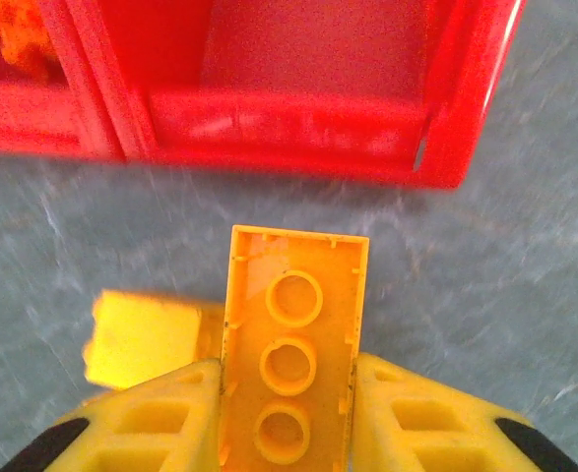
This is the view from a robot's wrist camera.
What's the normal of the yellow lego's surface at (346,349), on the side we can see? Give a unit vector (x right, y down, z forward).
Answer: [-0.06, -0.08, -0.99]
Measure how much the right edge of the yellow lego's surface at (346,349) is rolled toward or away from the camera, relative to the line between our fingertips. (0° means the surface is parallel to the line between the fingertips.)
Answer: 3 degrees toward the camera
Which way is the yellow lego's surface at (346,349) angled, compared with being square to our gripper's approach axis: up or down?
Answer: up
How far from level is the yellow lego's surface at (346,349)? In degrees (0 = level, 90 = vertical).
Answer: 6 degrees
